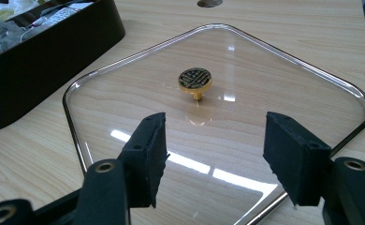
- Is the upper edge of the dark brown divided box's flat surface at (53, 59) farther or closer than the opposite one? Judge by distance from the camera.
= closer
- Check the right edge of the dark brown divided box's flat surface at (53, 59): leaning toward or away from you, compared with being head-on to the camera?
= away
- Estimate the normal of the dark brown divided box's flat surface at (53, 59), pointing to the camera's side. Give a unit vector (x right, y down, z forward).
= [0.87, 0.28, -0.41]
